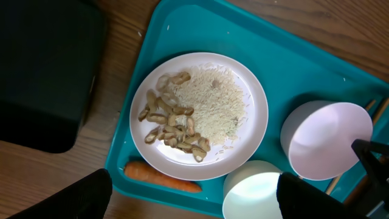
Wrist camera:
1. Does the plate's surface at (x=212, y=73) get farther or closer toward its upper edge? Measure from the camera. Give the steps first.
Normal (right, down, forward): x=0.10, y=0.34, z=-0.93
Result: Closer.
